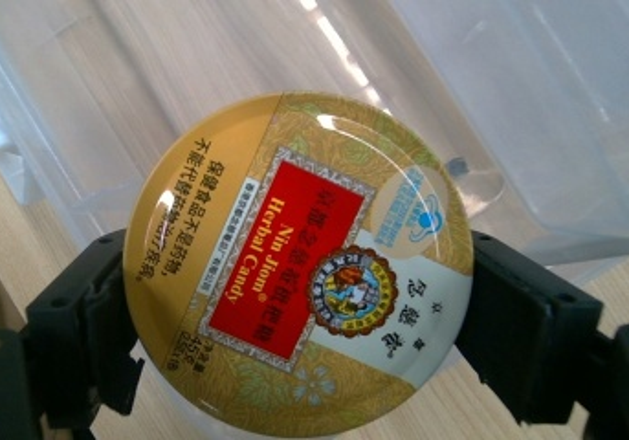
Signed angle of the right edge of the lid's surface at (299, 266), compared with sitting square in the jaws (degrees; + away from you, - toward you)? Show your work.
Normal (right, down, forward): (0.13, 0.07, -0.99)
Line between the fingertips: (0.99, 0.01, 0.16)
Result: -1
